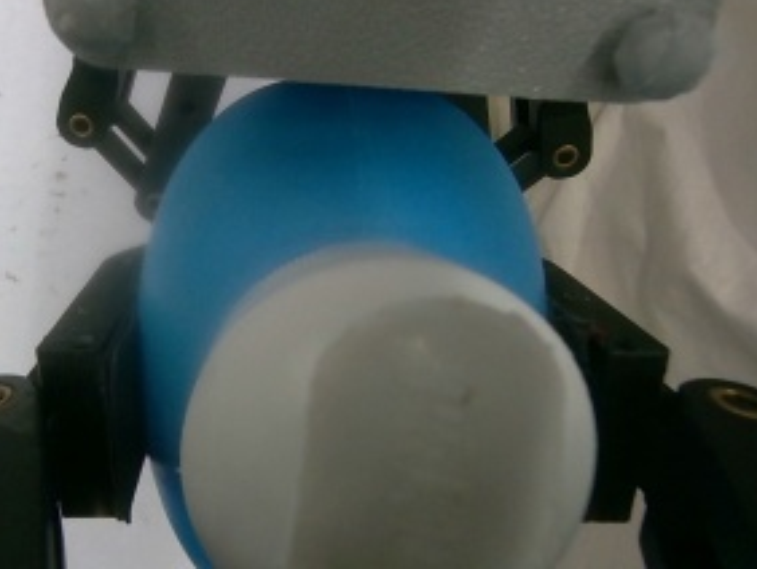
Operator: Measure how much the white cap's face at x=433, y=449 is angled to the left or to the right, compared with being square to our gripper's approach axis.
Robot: Right by 1 deg
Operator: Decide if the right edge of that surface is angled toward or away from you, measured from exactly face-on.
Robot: Away
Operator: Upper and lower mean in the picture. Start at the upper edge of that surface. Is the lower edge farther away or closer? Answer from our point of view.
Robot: Farther away
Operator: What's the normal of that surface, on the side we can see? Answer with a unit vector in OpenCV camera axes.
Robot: (0.21, 0.15, -0.97)
